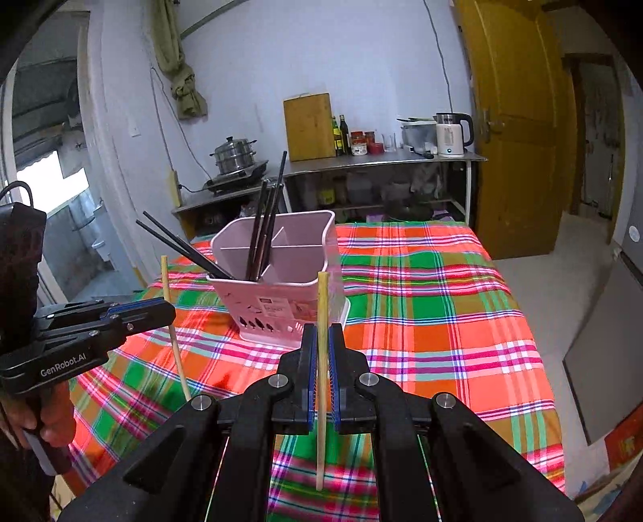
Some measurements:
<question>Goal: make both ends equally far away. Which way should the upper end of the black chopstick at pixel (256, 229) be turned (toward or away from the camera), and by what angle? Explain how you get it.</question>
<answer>Ends: upper (266, 179); lower (247, 280)
Axis, lower to upper (right, down, forward): [0.32, -0.65, -0.69]
Result: turn it 44° away from the camera</answer>
